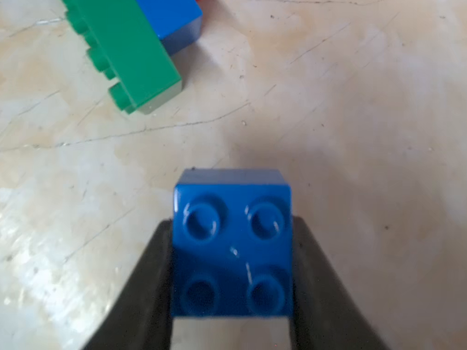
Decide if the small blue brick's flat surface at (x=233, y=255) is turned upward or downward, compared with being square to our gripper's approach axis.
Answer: up
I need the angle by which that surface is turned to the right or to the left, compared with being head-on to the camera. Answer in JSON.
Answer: {"direction": "right", "degrees": 2}
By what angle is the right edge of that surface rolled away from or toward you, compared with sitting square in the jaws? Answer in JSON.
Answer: {"direction": "away", "degrees": 1}
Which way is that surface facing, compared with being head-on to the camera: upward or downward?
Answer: down
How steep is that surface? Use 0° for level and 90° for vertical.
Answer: 9 deg
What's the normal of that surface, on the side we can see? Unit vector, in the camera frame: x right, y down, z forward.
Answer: [0.04, 0.16, -0.99]
